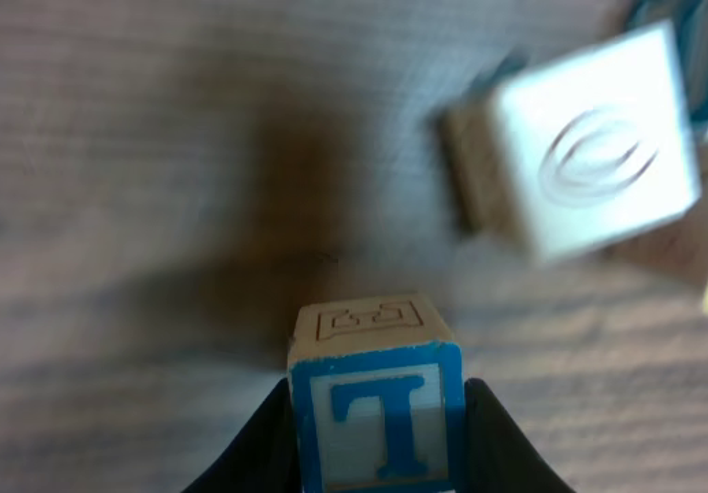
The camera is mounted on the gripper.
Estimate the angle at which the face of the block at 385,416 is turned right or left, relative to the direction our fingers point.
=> 5 degrees right
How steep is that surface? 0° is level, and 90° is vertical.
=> 4 degrees
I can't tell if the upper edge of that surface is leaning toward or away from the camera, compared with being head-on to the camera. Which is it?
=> toward
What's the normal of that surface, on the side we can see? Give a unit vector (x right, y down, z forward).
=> x=0.04, y=0.11, z=-0.99
